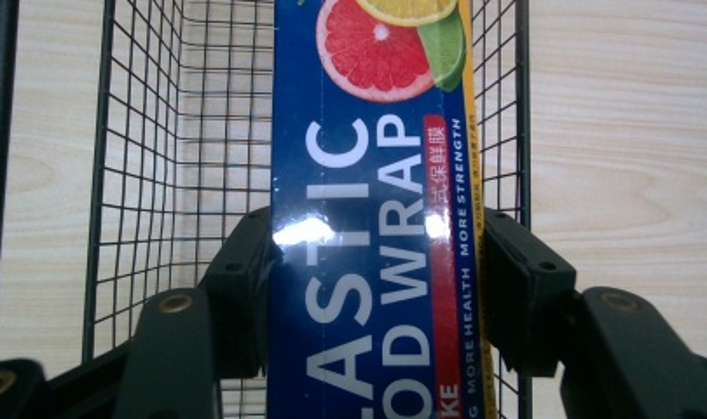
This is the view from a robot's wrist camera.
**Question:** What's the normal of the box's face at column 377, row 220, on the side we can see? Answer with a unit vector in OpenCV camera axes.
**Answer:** (0.04, -0.17, -0.98)

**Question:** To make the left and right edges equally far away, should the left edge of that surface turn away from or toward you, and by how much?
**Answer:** turn it 6 degrees away from me

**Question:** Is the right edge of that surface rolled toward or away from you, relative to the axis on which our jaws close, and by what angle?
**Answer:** 0 degrees

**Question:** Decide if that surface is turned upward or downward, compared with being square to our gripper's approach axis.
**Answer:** up

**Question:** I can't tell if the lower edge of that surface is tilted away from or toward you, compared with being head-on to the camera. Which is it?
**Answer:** toward

